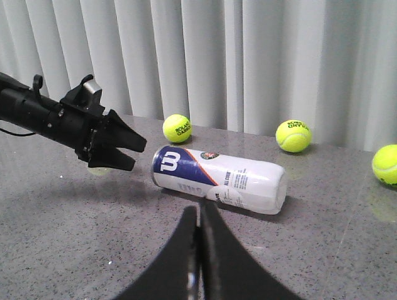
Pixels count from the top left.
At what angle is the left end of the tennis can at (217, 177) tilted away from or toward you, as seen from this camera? 24° away.
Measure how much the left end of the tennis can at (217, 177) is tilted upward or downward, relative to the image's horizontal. 13° up.
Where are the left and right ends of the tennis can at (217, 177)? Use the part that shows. (151, 163) and (285, 193)
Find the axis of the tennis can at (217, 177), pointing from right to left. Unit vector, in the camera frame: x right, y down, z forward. (-0.87, -0.16, 0.46)
